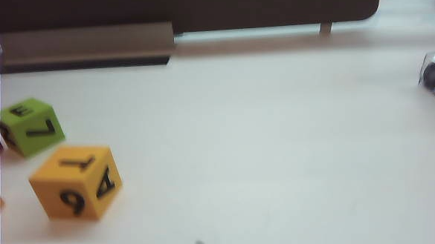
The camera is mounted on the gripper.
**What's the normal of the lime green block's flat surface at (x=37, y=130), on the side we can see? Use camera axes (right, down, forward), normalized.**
[0.78, 0.25, -0.58]

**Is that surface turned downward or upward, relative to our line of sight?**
Downward

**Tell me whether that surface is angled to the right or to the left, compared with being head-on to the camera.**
To the right

